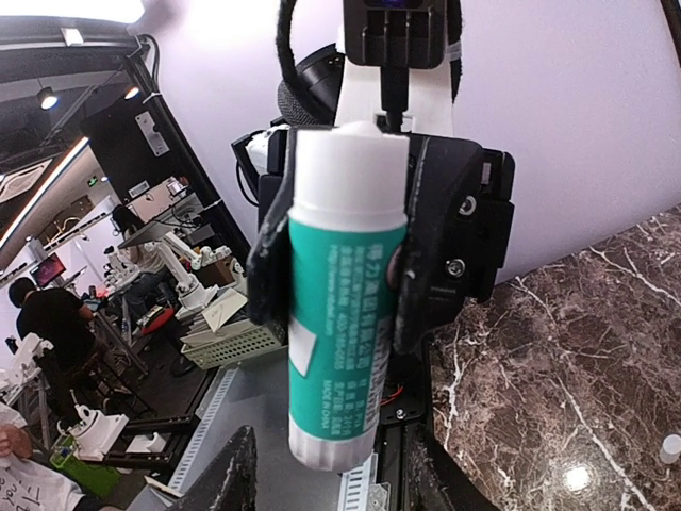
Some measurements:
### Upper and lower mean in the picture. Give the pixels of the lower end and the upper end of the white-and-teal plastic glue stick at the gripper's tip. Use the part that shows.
(331, 470) and (353, 121)

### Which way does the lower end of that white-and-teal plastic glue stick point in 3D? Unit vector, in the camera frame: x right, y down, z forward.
[-0.05, 0.94, 0.35]

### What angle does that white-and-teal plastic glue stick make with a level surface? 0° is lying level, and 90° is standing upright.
61°

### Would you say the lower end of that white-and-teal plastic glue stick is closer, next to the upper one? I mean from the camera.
No

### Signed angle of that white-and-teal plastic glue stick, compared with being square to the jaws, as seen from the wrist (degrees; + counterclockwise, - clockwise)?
-3

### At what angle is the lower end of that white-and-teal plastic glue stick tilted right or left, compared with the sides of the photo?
3° left

